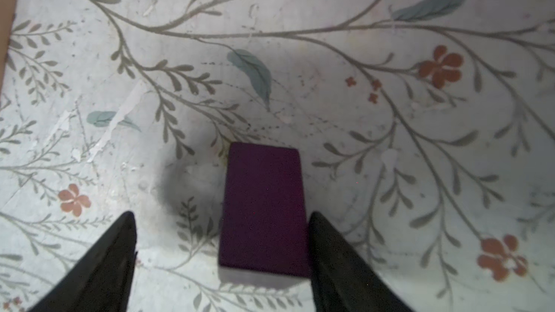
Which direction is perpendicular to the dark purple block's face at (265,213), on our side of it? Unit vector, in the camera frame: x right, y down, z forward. [0.20, -0.48, -0.85]
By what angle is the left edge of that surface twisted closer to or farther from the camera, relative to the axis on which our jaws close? closer to the camera by 2 degrees
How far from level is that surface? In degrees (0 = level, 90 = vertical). 47 degrees
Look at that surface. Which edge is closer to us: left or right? the left edge
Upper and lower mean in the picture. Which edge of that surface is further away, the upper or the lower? the upper edge
